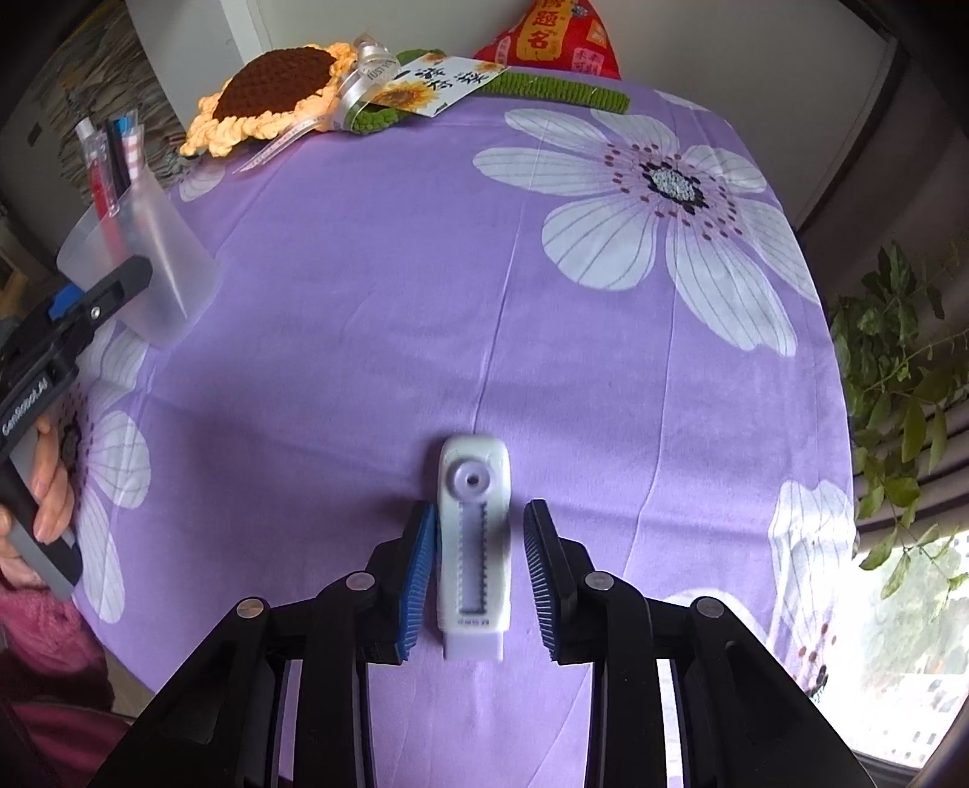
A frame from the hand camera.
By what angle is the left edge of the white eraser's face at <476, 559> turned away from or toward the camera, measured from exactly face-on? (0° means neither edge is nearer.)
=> 2 degrees away from the camera
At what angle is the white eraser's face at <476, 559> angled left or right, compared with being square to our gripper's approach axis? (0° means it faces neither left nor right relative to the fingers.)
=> 2 degrees left
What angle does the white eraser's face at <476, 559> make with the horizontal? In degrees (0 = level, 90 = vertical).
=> 6 degrees
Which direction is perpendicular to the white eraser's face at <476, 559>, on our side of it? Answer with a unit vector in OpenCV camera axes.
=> x=-0.02, y=-0.28, z=-0.96
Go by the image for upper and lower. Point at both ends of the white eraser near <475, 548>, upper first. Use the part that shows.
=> <473, 434> and <476, 661>
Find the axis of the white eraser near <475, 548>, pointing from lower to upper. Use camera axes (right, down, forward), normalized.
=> x=-0.01, y=-0.96, z=0.27
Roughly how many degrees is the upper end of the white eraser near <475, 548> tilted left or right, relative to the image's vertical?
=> 1 degree left
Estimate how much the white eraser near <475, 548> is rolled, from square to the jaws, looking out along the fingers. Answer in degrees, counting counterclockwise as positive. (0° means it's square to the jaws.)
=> 1
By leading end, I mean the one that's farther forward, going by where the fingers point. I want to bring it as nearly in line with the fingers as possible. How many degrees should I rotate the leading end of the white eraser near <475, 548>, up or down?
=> Turn it 63 degrees down
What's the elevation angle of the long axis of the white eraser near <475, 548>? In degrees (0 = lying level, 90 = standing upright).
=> 7 degrees
